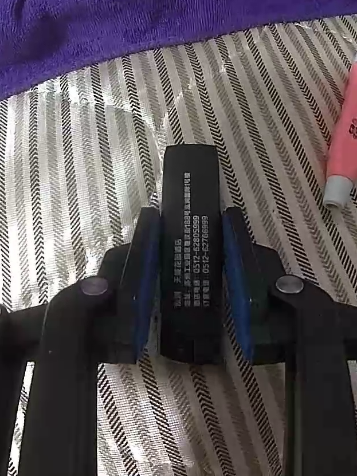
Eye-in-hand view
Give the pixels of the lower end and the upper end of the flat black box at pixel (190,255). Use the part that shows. (190,365) and (190,144)
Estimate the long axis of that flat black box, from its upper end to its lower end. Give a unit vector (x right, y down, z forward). x=-0.01, y=0.96, z=-0.28
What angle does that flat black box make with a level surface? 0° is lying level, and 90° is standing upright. 3°
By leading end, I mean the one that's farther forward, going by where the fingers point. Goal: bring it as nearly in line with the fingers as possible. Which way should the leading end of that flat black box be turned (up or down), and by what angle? turn it down by 41°
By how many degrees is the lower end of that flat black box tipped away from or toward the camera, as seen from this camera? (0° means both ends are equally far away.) toward the camera by 15°
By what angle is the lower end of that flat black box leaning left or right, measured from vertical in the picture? 0°
